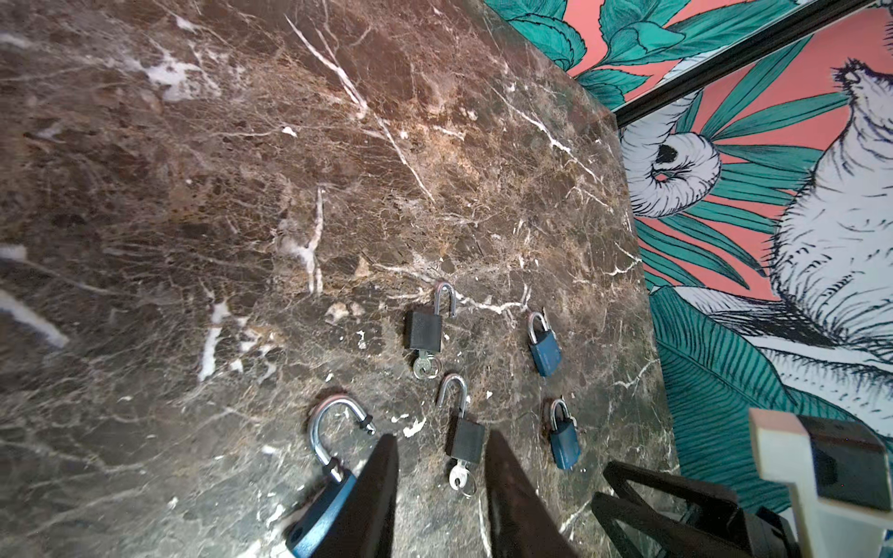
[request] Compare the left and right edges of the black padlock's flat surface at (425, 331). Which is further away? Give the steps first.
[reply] Normal (right, down, forward): [0.68, -0.16, -0.72]
Result: The right edge
